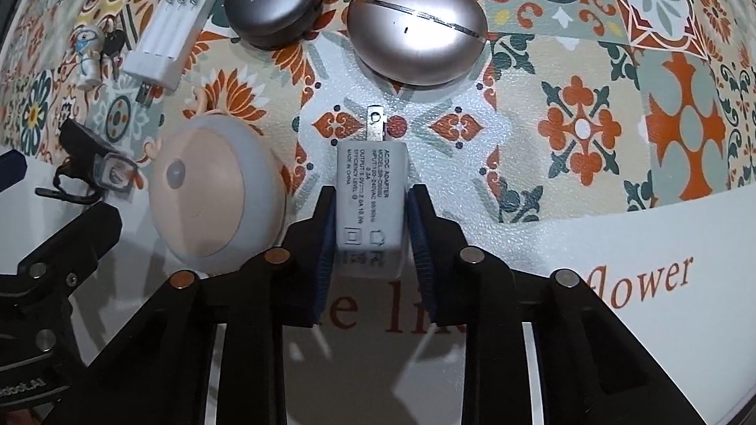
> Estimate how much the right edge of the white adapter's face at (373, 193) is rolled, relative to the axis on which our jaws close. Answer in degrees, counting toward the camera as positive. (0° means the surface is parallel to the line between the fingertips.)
2
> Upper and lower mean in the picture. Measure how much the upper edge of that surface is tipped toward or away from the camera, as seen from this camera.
Toward the camera by 4 deg
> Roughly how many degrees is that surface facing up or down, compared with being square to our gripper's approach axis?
Up by 25 deg
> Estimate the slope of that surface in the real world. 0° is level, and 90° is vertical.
8 deg
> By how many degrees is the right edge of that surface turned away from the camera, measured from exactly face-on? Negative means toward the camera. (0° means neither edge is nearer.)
-1
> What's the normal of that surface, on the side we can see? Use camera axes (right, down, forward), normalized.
[-0.01, 0.12, -0.99]
